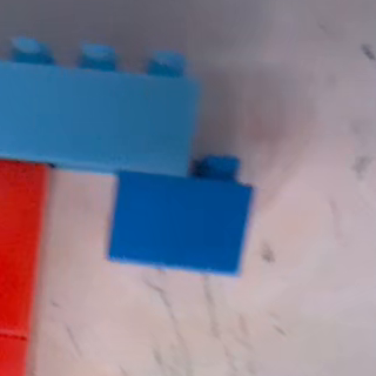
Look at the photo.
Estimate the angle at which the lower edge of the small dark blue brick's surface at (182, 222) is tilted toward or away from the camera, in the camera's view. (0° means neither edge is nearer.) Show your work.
Normal (right, down, forward): [0.09, -0.03, -1.00]
Result: 0 deg
